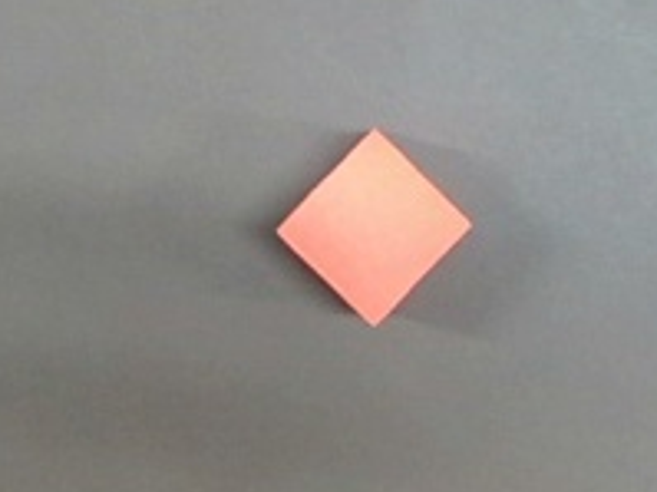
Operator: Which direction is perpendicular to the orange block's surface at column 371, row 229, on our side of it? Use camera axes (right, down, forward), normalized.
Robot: [-0.11, 0.02, -0.99]
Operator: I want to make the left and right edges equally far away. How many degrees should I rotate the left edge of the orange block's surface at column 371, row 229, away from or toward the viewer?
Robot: turn it 4 deg toward the viewer
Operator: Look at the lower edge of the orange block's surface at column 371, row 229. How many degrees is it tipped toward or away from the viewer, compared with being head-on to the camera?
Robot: 0 deg
